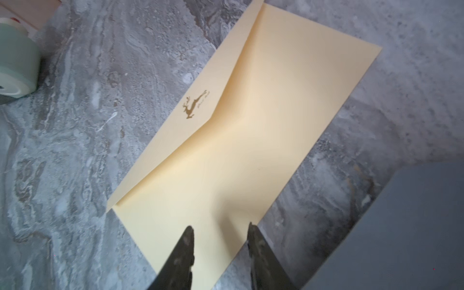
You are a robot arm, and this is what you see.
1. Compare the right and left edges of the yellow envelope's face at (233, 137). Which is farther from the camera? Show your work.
Normal (right, down, forward): [-0.20, -0.21, -0.96]
Result: left
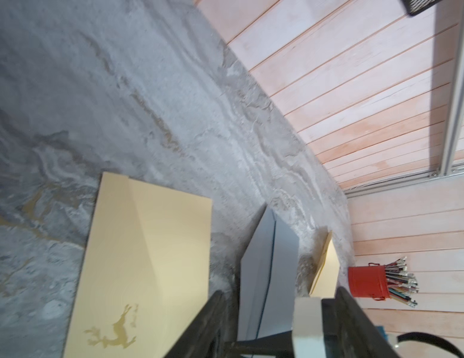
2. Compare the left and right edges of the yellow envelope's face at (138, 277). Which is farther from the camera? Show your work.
Normal (right, down, forward): [0.71, -0.25, -0.66]
Result: right
